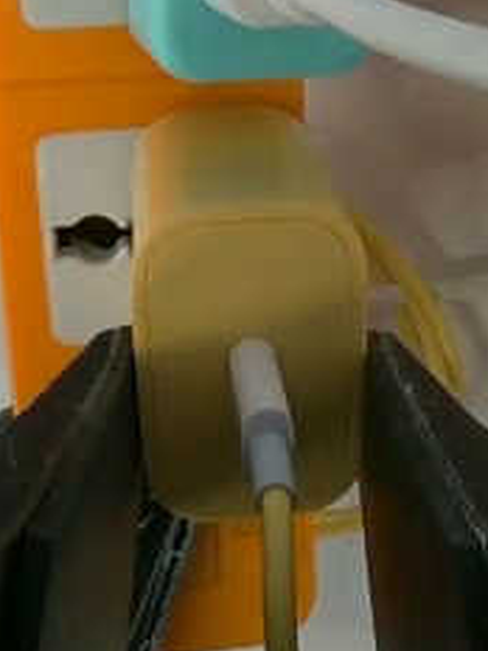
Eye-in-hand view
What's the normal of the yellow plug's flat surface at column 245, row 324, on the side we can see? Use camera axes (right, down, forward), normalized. [0.07, 0.38, -0.92]
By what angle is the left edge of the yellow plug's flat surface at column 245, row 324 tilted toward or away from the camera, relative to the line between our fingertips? Toward by 5°
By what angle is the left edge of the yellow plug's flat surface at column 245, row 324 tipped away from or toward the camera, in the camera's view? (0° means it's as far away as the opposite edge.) Toward by 5°
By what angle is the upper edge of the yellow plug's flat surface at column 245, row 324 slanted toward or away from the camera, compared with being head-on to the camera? Toward by 22°
